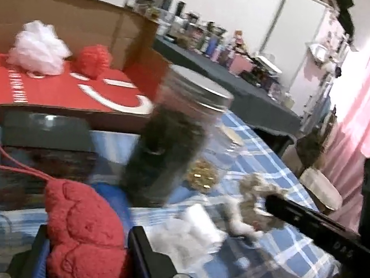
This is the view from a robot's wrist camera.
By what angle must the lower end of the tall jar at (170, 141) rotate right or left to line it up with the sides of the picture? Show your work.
Ends: lower (133, 205); upper (204, 76)
Result: Turn it right by 29 degrees.
